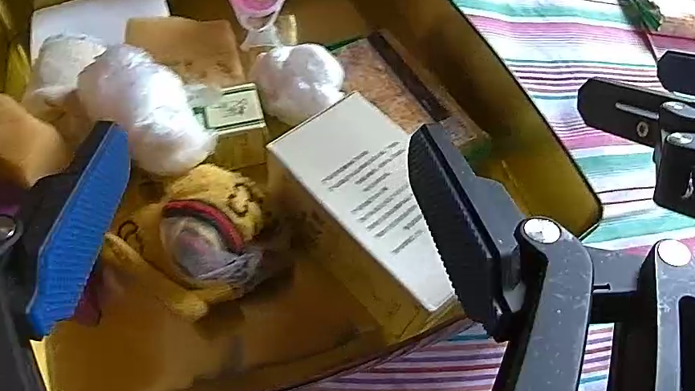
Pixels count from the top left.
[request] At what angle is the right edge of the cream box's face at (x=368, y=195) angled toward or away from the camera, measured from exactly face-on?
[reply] away by 6°
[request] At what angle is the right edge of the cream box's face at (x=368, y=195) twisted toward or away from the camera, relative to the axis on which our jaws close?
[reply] toward by 4°
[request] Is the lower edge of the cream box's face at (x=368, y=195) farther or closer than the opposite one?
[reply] closer
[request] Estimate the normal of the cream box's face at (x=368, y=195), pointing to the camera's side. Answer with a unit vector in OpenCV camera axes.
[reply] x=0.06, y=-0.51, z=-0.86
